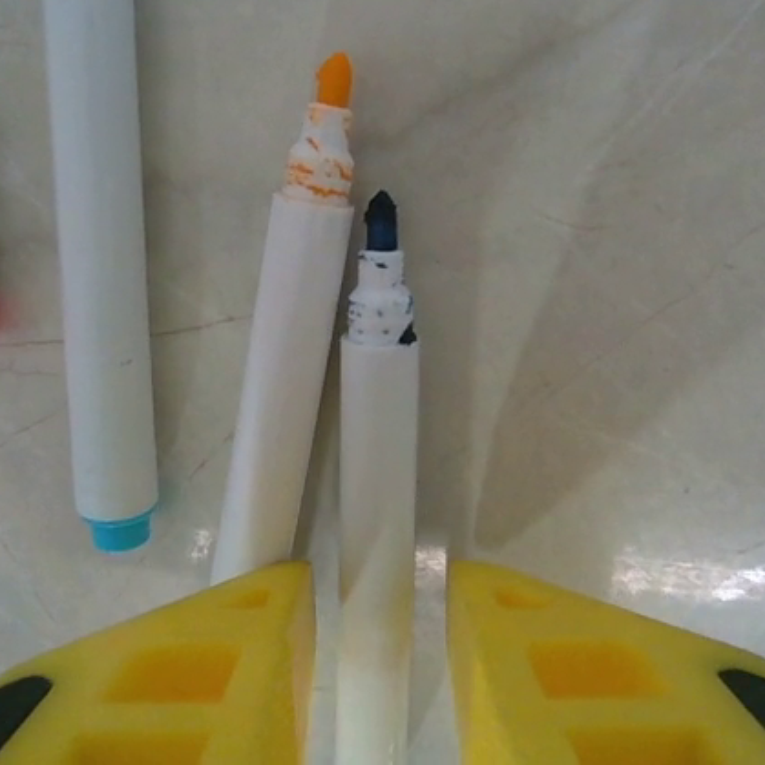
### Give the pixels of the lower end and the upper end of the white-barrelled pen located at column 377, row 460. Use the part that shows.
column 372, row 764 and column 382, row 192

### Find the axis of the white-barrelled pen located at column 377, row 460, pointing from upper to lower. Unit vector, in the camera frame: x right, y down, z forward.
(-0.02, 0.95, 0.31)

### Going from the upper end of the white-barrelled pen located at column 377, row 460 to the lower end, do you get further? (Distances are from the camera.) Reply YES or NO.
YES

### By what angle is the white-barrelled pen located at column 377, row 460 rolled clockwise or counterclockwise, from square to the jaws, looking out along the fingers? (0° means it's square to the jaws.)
1° clockwise.

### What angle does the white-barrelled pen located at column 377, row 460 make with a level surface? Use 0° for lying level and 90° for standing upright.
3°.

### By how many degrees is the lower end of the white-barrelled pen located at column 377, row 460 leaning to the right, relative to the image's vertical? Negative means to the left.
-1

